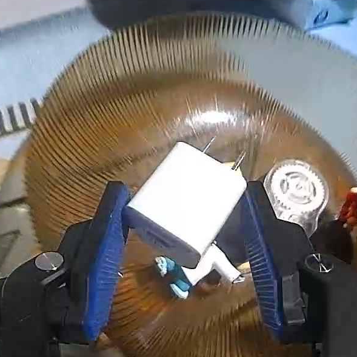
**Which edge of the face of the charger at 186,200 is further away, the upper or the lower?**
upper

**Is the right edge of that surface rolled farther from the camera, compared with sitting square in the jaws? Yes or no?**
yes

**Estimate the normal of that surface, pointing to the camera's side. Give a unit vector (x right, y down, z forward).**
[0.16, -0.39, -0.91]

